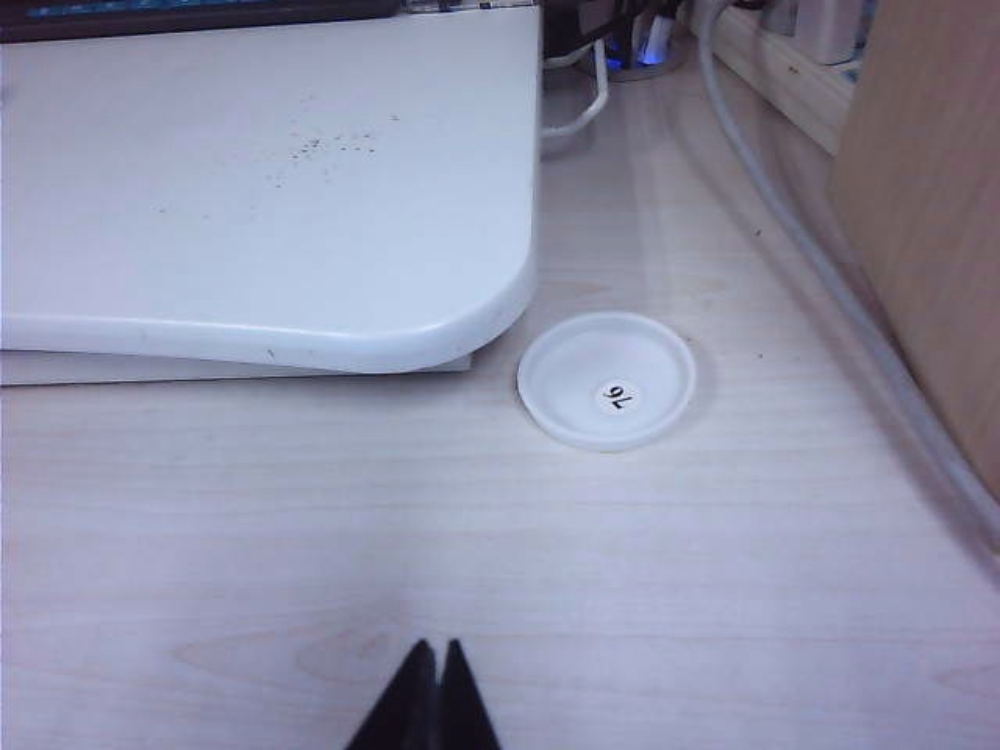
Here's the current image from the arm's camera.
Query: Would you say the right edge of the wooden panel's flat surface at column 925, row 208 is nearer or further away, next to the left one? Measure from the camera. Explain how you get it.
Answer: Normal (right, down, forward): (-1.00, 0.02, 0.07)
Result: Nearer.
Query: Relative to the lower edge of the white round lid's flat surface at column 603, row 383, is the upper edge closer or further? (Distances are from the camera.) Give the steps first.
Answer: Normal (right, down, forward): (-0.08, -0.62, -0.78)
Result: Further.
